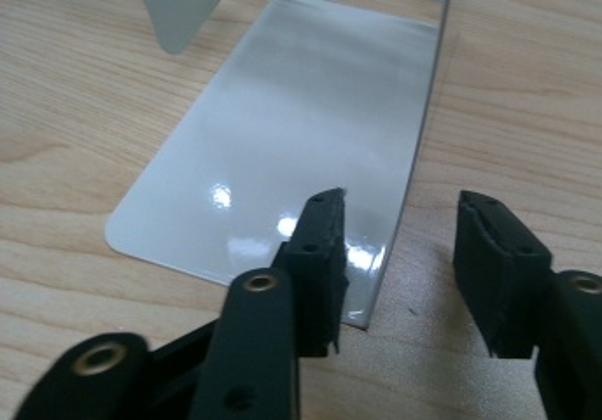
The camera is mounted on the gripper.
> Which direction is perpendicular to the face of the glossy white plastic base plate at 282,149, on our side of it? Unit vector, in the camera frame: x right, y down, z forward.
(-0.13, -0.50, -0.85)
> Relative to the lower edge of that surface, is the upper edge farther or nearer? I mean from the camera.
farther
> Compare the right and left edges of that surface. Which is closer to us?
right
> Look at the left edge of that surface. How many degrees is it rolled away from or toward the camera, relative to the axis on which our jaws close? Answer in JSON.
{"direction": "toward", "degrees": 1}
